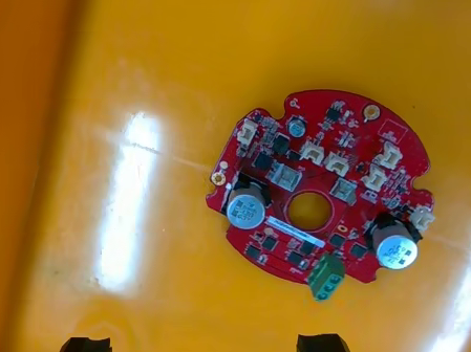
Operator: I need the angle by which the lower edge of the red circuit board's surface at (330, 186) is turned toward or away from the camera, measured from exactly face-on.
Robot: Away by 24 deg
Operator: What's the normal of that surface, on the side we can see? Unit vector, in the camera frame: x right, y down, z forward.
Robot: (-0.09, 0.38, -0.92)
